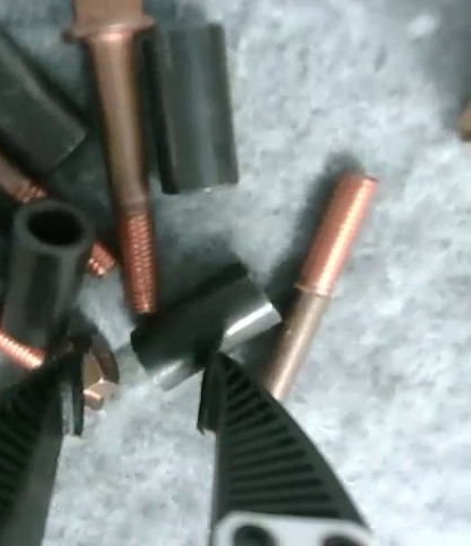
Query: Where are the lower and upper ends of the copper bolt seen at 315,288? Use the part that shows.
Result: 272,397 and 361,174
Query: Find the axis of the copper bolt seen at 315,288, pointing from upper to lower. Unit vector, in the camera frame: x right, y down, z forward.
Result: x=-0.31, y=0.93, z=0.20
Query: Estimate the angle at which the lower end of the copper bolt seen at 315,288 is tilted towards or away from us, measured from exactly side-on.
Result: away by 11°
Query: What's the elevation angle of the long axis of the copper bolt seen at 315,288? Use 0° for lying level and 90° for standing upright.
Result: 0°
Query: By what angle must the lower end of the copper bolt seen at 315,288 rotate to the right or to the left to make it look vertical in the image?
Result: turn it right by 22°
